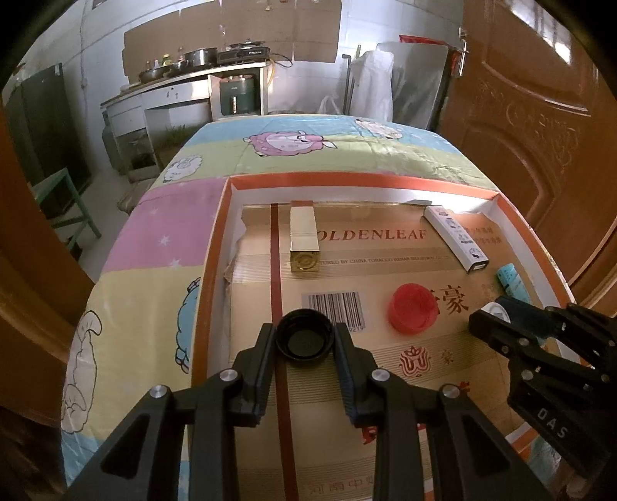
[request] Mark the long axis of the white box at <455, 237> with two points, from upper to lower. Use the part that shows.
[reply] <428, 204> and <480, 271>
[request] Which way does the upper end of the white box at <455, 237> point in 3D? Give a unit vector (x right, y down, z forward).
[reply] (-0.21, -0.70, 0.68)
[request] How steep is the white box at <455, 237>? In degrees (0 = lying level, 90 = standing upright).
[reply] 2°
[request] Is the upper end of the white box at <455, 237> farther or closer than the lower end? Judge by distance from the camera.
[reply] Farther
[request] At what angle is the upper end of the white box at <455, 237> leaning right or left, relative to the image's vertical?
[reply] Left by 38°
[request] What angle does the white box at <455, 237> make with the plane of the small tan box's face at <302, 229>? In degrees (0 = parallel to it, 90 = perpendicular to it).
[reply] 2°
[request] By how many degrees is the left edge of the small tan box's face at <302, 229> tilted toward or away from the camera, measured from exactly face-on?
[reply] Toward by 4°
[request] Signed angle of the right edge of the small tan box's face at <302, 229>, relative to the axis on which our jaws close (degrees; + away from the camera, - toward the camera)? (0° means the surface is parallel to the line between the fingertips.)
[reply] 2
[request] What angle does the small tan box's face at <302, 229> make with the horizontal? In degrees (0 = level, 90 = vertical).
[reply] 4°
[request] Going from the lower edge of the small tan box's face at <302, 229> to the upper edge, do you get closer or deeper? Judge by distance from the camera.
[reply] Deeper
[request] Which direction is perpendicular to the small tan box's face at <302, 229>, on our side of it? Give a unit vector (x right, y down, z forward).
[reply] (0.06, -0.73, -0.68)
